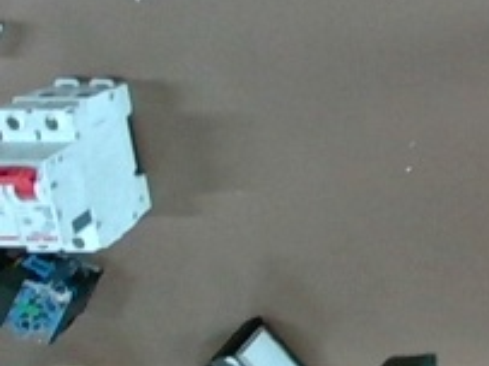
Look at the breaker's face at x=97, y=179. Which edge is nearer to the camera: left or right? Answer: left
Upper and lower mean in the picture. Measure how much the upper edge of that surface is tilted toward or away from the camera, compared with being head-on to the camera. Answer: toward by 6°
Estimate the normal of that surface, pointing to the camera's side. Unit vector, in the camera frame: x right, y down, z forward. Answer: (0.89, 0.06, -0.46)
